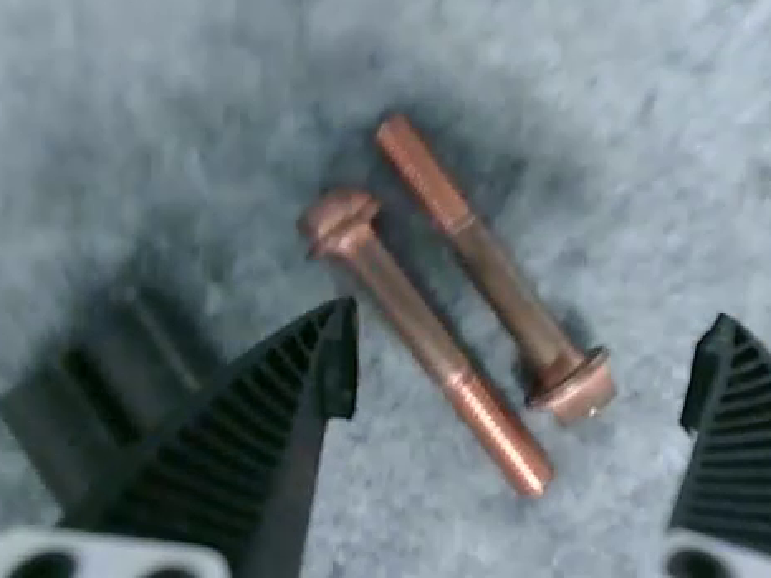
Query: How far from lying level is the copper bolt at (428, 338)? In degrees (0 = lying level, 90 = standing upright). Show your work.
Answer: Ends: upper (322, 197); lower (544, 492)
Axis, lower to upper (right, down, forward): [-0.61, -0.80, -0.01]
Up: [0.04, -0.08, -1.00]
Result: 3°
